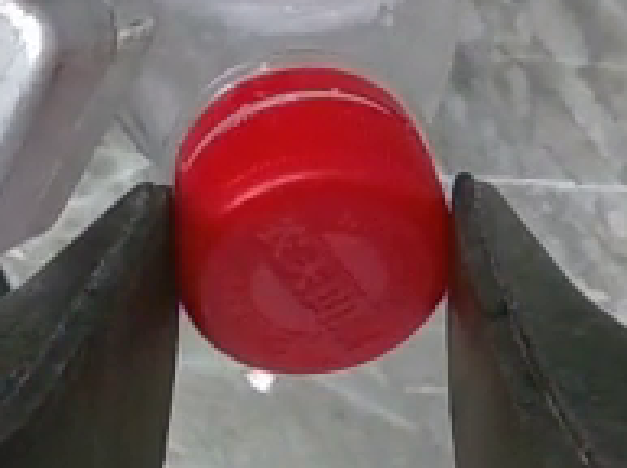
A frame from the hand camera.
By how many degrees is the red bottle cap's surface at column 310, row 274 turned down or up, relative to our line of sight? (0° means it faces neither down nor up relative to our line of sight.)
down by 41°

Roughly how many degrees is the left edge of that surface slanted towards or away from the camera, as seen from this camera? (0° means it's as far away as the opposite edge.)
towards the camera by 7°

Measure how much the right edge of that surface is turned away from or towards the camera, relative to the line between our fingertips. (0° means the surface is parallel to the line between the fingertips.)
away from the camera by 7°

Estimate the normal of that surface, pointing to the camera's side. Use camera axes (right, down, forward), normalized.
[0.09, 0.63, -0.77]

